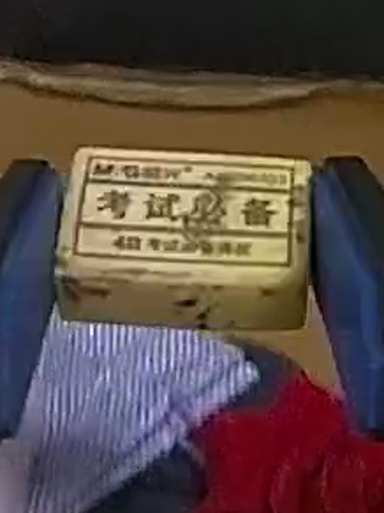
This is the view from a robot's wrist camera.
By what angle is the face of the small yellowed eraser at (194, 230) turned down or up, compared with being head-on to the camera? up by 45°
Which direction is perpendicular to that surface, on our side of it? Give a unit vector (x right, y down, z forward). x=-0.07, y=-0.69, z=-0.72
